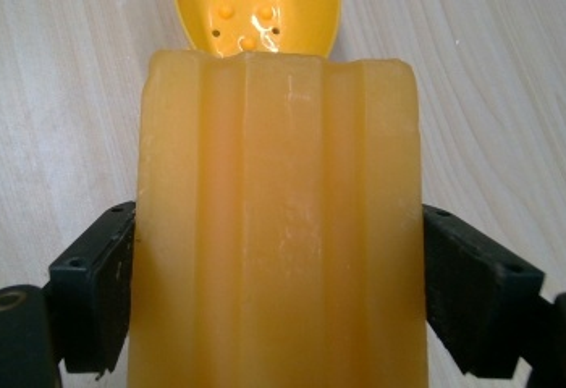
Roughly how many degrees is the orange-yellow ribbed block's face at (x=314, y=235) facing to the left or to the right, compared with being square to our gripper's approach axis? 4 deg to the right.
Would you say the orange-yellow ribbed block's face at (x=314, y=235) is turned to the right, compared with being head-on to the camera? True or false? True.
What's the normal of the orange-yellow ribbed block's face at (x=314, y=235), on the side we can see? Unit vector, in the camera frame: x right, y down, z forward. (0.20, -0.10, -0.98)
